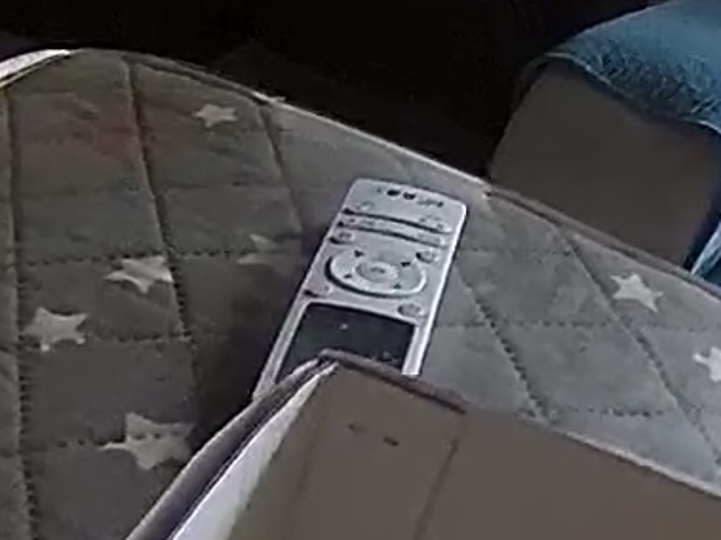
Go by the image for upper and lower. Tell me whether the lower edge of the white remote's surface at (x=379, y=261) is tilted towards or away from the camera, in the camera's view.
towards

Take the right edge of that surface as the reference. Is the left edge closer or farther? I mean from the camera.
closer

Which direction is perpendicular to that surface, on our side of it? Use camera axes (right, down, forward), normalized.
[0.21, -0.86, -0.47]

